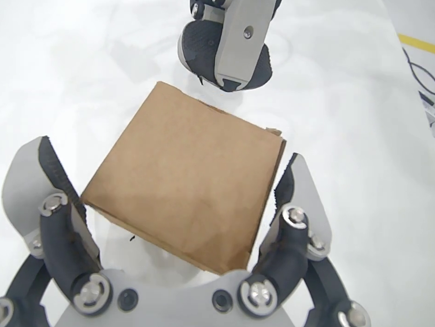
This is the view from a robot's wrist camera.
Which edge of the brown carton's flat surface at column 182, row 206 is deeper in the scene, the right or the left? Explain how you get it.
Normal (right, down, forward): x=0.33, y=-0.19, z=-0.93
Result: Right.
